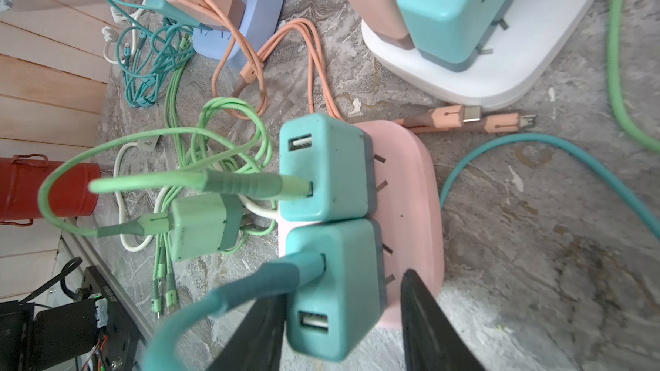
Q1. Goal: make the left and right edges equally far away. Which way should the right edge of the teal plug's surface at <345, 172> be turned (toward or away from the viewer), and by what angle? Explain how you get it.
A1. Normal (right, down, forward): x=0.73, y=-0.06, z=-0.68
Result: Turn it toward the viewer by 51 deg

